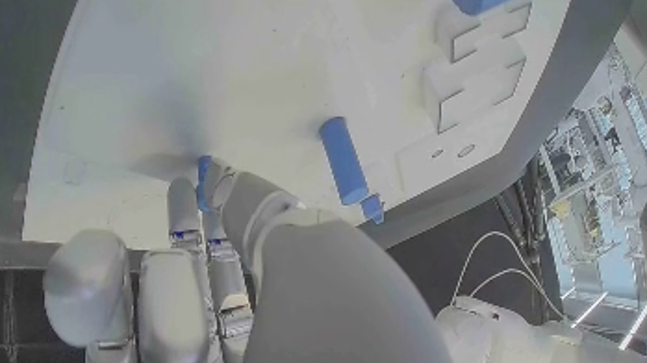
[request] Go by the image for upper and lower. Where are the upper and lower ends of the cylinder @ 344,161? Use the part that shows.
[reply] 329,120 and 357,202
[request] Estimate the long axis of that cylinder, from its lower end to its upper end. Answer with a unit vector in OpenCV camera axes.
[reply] (-0.30, -0.84, 0.45)
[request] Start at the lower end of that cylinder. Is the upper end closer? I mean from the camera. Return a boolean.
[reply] False
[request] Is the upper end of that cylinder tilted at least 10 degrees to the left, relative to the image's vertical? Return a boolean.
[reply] True
